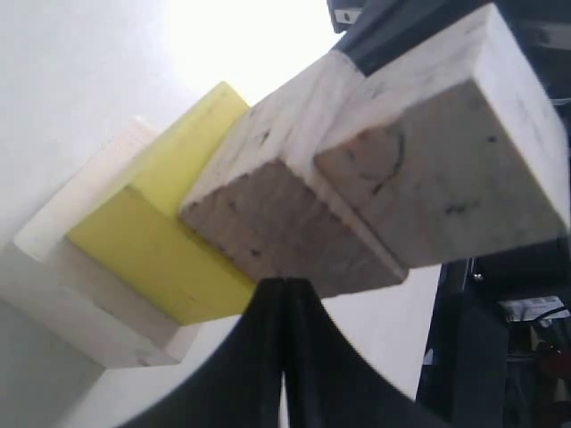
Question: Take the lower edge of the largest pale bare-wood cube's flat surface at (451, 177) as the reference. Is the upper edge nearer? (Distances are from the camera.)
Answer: yes

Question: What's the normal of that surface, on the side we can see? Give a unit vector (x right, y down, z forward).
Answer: x=-0.35, y=0.69, z=-0.63

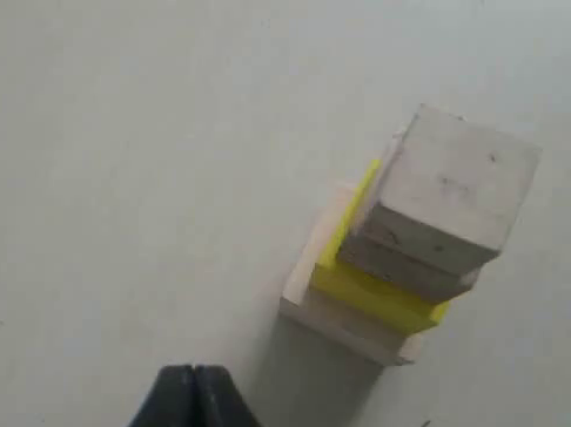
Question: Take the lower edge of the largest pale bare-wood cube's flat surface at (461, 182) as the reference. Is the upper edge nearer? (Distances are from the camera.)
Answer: no

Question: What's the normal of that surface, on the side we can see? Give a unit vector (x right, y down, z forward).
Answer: x=0.06, y=-0.31, z=-0.95

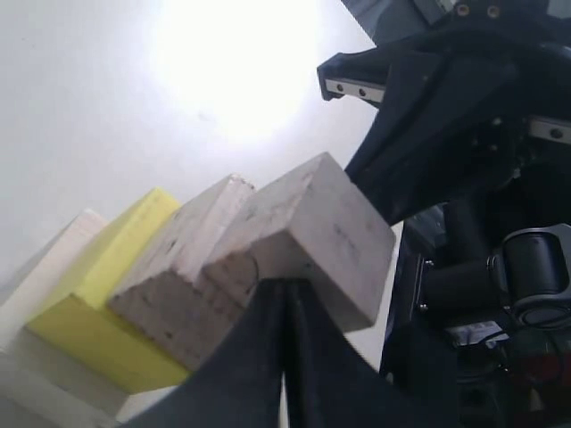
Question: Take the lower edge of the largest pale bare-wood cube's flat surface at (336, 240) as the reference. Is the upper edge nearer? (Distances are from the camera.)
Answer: no

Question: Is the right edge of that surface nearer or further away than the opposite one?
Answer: further away

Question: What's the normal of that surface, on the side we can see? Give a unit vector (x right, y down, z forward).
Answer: x=0.67, y=-0.35, z=-0.65

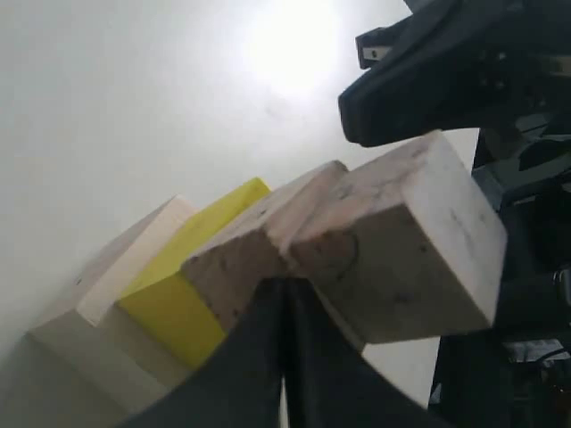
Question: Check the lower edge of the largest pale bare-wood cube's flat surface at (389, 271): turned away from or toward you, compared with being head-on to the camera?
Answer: away from me

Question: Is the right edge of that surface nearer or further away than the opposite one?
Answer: nearer

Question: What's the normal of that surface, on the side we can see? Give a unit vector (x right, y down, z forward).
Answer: x=-0.37, y=0.54, z=-0.76

